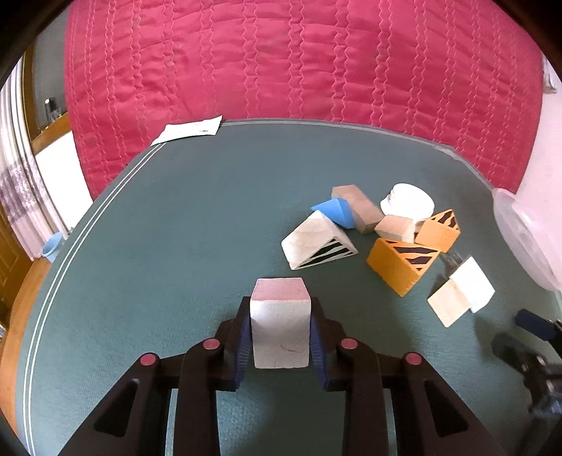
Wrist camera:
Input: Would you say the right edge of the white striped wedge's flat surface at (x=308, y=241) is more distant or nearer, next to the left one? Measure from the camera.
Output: nearer
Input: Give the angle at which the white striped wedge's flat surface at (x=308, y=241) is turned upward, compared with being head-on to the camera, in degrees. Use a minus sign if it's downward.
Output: 21
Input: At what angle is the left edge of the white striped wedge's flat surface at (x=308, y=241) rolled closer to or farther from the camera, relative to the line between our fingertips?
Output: 39° farther from the camera
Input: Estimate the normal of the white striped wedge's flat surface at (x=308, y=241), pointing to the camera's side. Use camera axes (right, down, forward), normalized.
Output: x=-0.62, y=-0.35, z=-0.70
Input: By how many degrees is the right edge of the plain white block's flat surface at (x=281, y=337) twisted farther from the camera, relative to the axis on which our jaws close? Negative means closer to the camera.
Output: 1
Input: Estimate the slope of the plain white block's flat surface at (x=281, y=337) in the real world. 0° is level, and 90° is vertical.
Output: 53°
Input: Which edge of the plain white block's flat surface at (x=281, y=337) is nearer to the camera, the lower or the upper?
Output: the upper edge
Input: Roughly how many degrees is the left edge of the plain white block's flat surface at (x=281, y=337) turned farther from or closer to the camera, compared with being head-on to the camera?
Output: 2° closer to the camera
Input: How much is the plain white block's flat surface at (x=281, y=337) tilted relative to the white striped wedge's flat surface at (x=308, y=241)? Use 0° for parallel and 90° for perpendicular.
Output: 51°
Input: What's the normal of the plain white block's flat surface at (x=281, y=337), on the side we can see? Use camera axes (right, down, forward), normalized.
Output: x=0.03, y=0.12, z=-0.99
